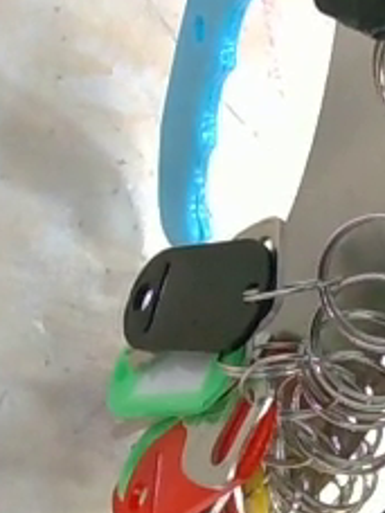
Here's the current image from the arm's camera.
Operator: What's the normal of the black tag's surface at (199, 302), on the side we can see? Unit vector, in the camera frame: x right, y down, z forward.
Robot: x=-0.81, y=-0.32, z=-0.50
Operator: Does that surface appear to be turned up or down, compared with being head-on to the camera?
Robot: up
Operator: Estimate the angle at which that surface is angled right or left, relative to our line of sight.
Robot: 57 degrees left
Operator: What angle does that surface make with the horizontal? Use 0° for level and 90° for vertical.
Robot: 76 degrees
